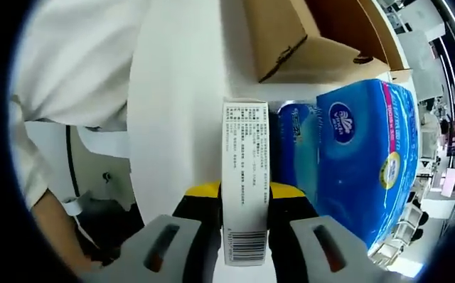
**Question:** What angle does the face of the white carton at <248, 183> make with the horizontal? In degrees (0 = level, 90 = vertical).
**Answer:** 10°

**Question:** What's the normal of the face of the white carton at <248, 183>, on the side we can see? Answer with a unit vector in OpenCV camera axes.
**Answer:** (-0.02, -0.06, -1.00)

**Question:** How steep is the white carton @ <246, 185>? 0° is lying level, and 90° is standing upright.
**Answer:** 6°

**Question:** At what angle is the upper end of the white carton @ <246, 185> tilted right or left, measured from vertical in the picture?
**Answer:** Left by 1°

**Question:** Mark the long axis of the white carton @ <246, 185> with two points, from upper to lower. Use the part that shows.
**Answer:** <244, 101> and <246, 266>

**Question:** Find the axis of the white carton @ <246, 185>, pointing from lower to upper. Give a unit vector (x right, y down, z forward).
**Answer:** (0.00, -1.00, 0.05)

